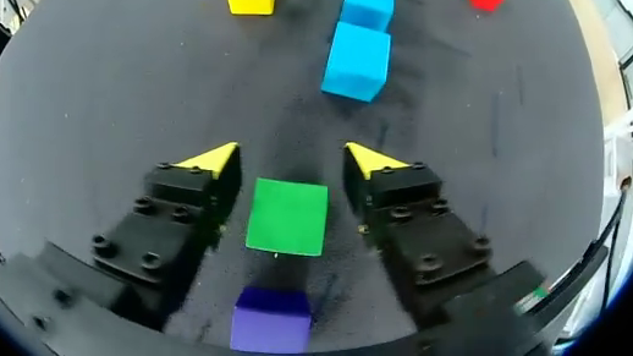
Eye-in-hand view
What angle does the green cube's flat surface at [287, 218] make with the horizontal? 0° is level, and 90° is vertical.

5°

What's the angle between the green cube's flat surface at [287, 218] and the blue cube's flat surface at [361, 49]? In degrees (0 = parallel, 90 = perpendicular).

6°

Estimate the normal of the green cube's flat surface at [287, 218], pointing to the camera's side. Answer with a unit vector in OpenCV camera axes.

(0.11, -0.17, -0.98)

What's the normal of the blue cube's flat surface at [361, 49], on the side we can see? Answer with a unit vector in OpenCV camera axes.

(0.08, -0.07, -0.99)

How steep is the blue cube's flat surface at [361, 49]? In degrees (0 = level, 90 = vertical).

1°

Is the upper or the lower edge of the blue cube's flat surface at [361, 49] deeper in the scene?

The upper edge

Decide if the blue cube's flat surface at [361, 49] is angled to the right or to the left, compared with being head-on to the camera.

To the right

